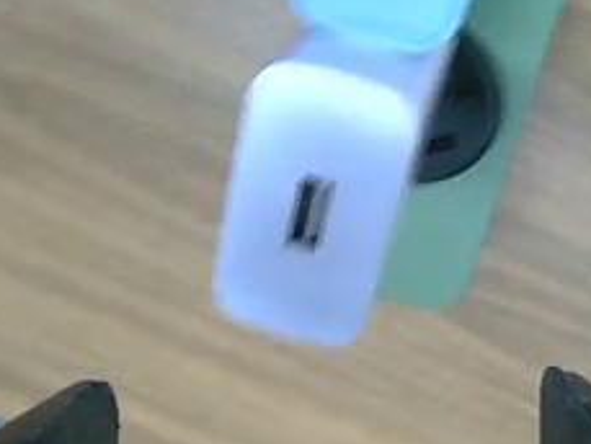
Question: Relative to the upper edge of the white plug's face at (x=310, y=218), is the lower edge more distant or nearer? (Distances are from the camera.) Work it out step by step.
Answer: Normal (right, down, forward): x=-0.22, y=0.41, z=-0.89
Result: more distant

